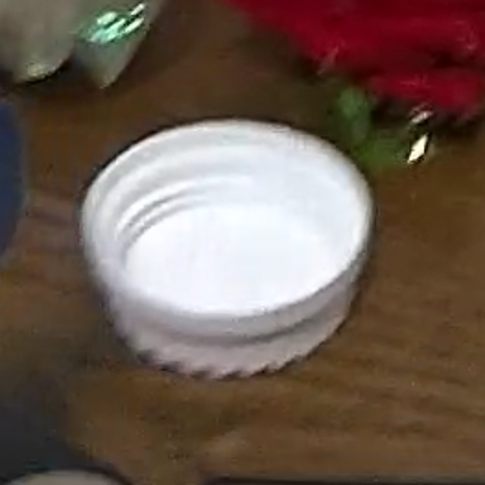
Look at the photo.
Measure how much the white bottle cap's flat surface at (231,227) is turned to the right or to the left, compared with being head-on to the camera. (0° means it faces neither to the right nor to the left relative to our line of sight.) To the left by 5°
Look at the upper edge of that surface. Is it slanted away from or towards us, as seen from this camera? Away from us
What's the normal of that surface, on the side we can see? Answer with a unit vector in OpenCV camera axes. (-0.06, -0.67, -0.74)
